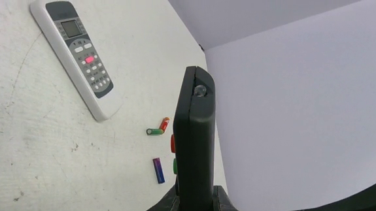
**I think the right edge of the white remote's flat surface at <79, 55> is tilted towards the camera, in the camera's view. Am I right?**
no

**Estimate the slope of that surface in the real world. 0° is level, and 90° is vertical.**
1°

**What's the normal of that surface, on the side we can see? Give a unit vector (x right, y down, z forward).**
x=0.91, y=-0.24, z=-0.33

